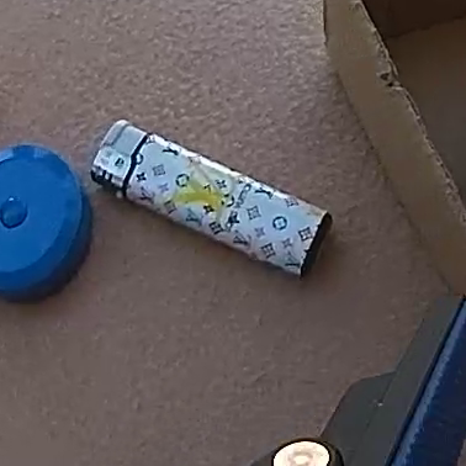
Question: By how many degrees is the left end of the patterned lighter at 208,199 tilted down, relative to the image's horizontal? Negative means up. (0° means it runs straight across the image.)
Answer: -25

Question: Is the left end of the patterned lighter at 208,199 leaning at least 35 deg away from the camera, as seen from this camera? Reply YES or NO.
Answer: NO

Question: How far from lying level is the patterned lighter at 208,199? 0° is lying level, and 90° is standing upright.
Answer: 0 deg

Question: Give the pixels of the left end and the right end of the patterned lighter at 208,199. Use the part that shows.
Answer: 99,145 and 320,248

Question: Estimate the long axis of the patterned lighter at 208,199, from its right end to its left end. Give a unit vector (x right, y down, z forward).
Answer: [-0.87, -0.37, 0.33]

